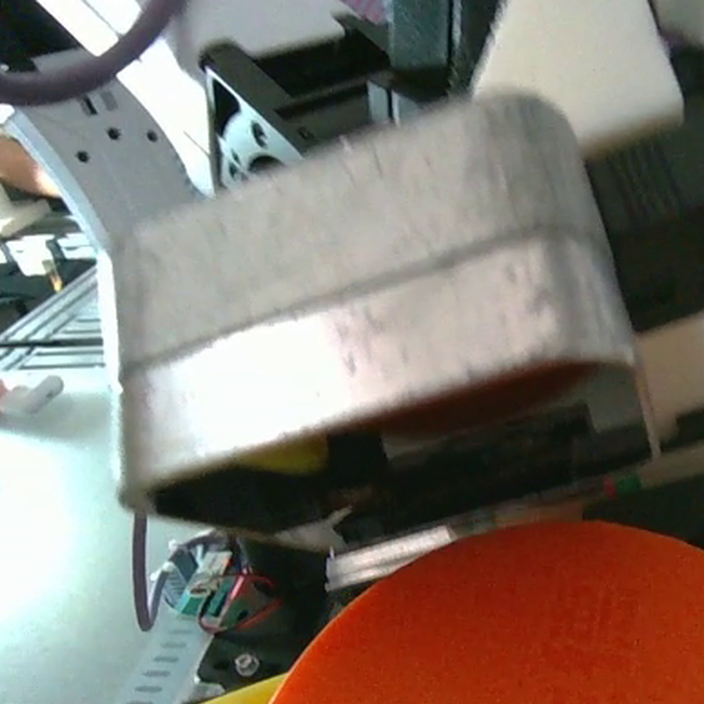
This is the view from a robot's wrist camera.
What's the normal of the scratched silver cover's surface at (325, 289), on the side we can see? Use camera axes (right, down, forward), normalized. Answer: (-0.43, -0.33, -0.84)
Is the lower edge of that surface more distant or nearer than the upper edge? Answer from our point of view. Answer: Nearer
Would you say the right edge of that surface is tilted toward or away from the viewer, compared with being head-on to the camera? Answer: Toward the viewer
